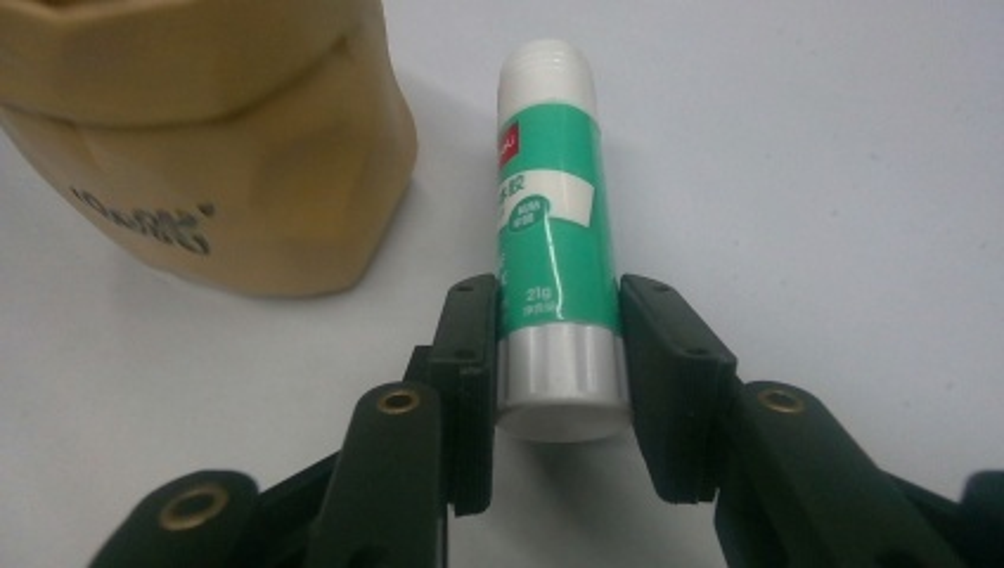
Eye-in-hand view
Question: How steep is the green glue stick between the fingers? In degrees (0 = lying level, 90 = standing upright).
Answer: 7 degrees.

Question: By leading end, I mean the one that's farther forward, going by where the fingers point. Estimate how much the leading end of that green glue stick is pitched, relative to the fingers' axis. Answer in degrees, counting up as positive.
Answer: 47

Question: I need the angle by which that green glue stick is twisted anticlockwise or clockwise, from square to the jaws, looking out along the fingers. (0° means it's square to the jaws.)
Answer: 0 degrees.

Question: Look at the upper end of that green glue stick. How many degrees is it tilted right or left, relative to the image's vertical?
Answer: 3 degrees left.

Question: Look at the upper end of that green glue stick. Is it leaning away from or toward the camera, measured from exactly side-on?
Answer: Away from the camera.

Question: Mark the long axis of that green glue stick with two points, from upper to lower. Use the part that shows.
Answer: (x=544, y=40) and (x=562, y=441)

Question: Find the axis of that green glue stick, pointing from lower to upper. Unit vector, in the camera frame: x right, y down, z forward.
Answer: [0.00, -0.91, 0.42]

